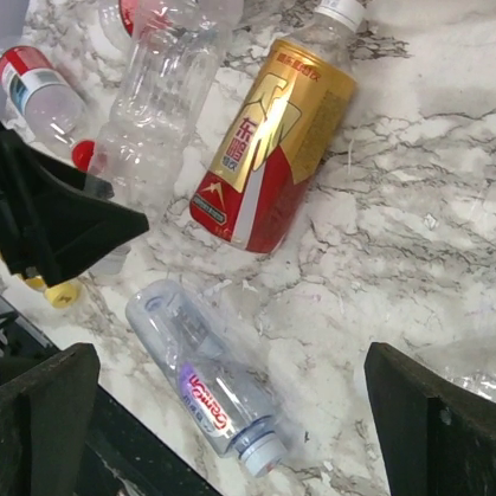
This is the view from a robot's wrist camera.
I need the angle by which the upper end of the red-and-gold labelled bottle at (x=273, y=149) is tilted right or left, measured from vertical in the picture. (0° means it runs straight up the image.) Right by 24 deg
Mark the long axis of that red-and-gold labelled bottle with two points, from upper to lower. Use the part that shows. (x=319, y=46) and (x=231, y=243)
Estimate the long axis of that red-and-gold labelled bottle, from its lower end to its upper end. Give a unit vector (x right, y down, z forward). [0.40, -0.89, -0.23]
